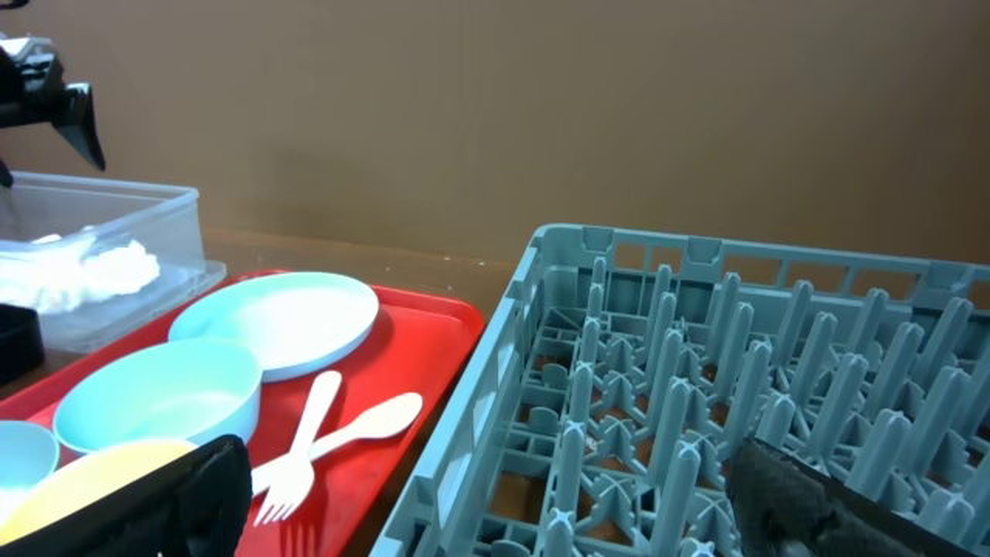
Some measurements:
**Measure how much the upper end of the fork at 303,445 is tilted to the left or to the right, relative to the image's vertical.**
To the right by 19°

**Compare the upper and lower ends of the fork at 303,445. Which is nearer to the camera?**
The lower end

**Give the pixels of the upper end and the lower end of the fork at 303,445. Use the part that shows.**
329,370 and 275,529

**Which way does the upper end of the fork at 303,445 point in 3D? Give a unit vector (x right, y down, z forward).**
x=-0.11, y=-0.39, z=0.91

